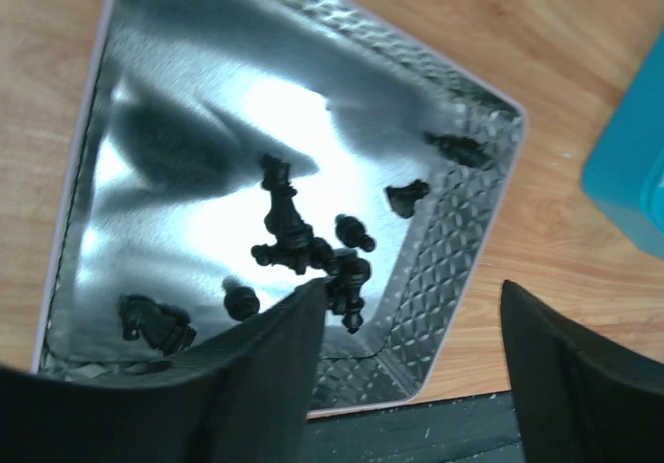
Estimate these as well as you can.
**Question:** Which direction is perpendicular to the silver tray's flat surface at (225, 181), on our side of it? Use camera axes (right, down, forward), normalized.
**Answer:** (0.38, 0.34, -0.86)

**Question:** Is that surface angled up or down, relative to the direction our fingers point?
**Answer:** Up.

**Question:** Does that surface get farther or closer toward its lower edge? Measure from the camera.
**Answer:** Farther.

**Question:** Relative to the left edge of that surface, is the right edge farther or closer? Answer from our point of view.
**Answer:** Farther.

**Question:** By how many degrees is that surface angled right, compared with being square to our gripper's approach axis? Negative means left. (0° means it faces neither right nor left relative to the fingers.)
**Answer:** 36

